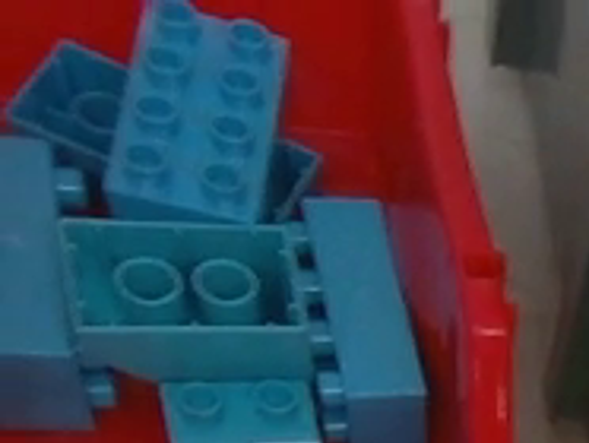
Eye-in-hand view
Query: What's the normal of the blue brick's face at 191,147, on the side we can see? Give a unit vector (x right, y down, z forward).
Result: x=0.02, y=-0.65, z=-0.76
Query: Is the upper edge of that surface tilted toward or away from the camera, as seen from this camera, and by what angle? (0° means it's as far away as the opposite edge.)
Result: 43° away from the camera.
